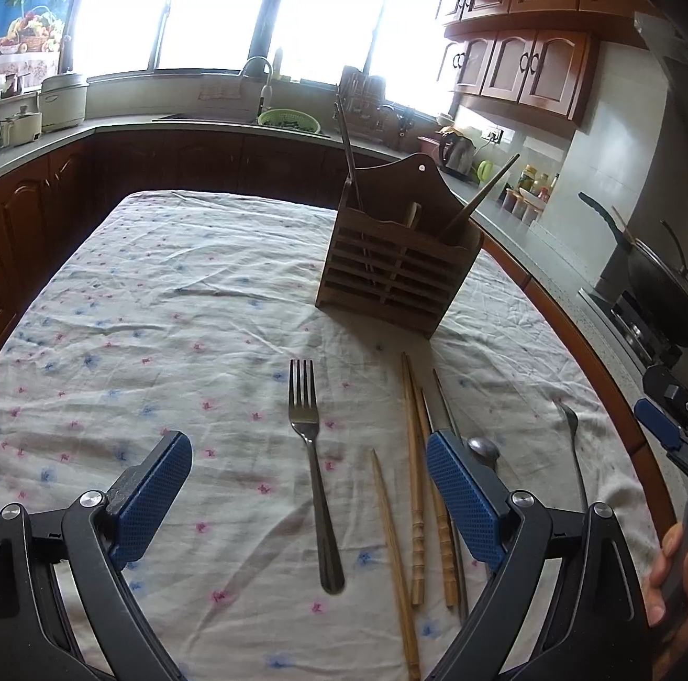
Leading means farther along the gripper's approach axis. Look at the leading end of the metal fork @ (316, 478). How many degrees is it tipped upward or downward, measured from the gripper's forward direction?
30 degrees upward
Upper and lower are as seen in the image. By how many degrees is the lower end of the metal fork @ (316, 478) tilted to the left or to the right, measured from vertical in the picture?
10 degrees to the right
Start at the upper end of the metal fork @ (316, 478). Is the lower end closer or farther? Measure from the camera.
closer
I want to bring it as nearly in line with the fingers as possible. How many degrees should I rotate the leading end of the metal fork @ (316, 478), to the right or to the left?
turn it 9 degrees to the right
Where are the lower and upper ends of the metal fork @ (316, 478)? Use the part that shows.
(336, 594) and (296, 359)
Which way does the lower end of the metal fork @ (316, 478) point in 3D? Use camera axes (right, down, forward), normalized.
[0.22, 0.69, -0.69]
